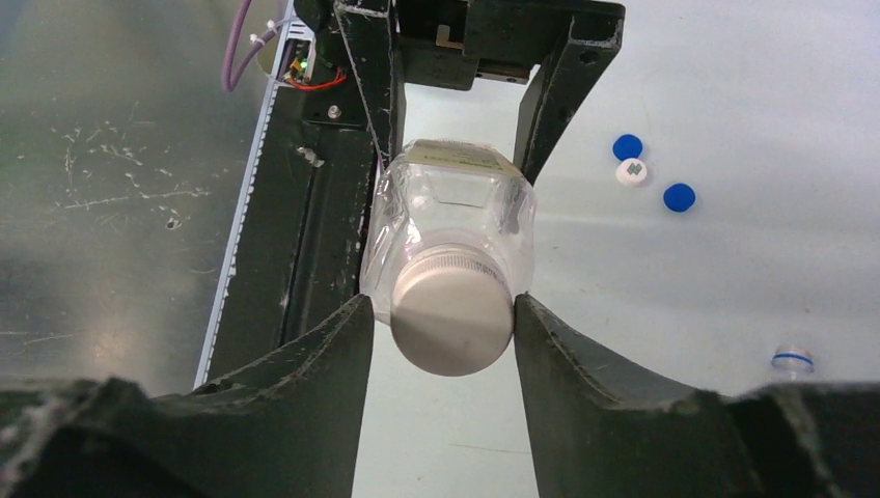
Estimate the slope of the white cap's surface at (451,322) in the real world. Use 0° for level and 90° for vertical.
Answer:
39°
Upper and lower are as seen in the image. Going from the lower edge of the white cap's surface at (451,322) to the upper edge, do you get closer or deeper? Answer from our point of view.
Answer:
Closer
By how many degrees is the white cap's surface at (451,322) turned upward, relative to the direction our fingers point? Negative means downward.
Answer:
31
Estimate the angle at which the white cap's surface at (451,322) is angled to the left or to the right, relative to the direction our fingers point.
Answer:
0°
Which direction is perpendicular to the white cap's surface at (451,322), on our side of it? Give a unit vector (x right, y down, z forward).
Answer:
(-0.01, 0.34, -0.94)
